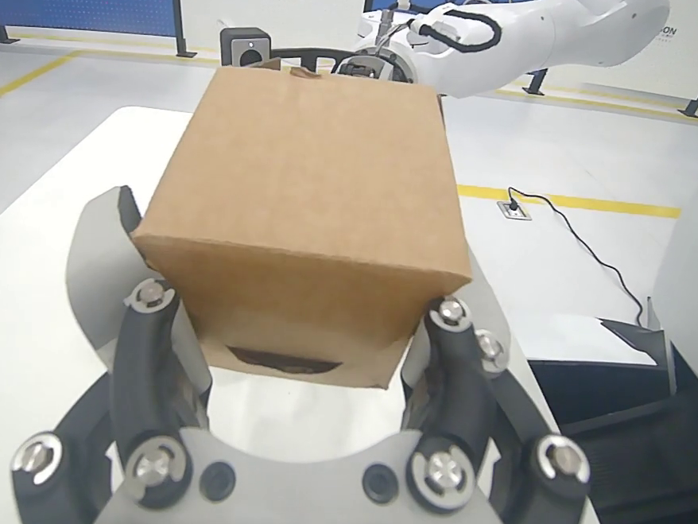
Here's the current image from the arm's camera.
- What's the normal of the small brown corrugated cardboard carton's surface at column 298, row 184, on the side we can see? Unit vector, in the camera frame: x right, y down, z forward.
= (0.17, -0.40, -0.90)
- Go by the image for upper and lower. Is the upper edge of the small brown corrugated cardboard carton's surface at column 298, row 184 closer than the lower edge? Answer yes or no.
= No
